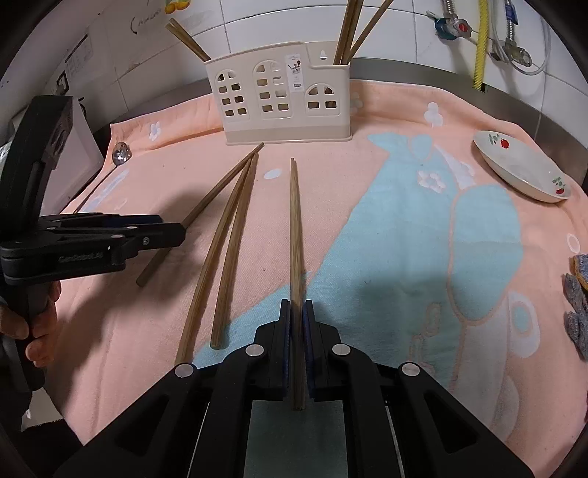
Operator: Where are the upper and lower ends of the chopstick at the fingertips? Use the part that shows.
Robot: x=293, y=157 and x=299, y=409
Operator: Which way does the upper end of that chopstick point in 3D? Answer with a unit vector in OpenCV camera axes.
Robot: (-0.01, -0.72, 0.69)
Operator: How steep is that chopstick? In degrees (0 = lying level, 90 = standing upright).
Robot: 1 degree
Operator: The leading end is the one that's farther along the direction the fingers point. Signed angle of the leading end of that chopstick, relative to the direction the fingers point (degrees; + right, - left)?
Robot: -1
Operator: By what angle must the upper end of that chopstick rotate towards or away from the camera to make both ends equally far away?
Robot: Turn it towards the camera by 46 degrees
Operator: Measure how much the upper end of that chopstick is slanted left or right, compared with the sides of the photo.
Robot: Left by 1 degree
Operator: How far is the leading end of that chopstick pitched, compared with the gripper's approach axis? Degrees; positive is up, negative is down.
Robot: 34
